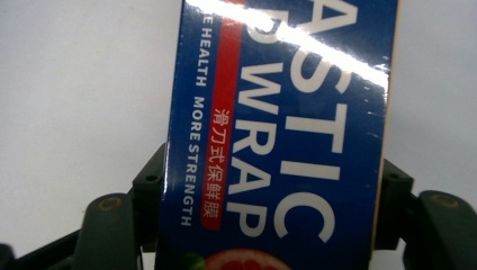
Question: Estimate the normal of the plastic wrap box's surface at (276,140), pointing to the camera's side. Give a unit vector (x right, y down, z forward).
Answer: x=-0.14, y=0.08, z=-0.99

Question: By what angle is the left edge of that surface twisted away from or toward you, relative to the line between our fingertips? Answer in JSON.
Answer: {"direction": "away", "degrees": 9}

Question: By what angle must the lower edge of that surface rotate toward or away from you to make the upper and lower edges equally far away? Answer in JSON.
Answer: {"turn": "toward", "degrees": 5}

